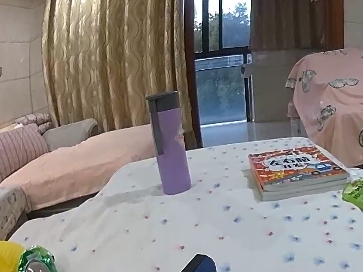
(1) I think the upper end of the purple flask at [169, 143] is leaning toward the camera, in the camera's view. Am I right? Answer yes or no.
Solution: Yes
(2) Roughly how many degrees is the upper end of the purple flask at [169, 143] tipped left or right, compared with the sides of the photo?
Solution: Left by 9°
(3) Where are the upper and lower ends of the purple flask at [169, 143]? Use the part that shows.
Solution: [162, 92] and [179, 193]
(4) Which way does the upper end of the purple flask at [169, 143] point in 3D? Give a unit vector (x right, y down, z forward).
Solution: x=-0.16, y=-0.97, z=-0.20
